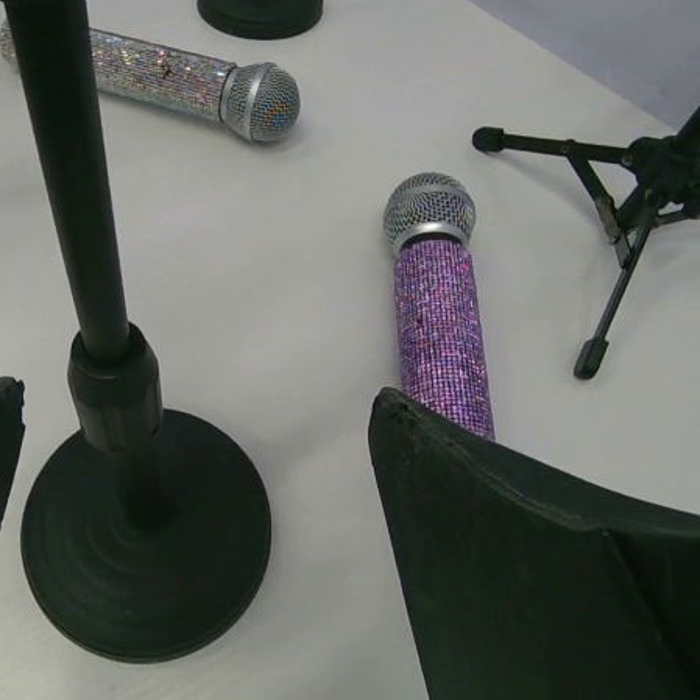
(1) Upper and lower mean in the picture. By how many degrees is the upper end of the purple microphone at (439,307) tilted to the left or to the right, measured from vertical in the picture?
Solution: 7 degrees to the left
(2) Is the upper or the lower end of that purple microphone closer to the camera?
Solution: the lower end
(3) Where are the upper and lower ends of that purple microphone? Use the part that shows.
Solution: (421,173) and (456,441)
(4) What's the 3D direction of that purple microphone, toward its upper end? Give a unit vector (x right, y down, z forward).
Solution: (-0.03, -0.87, 0.49)
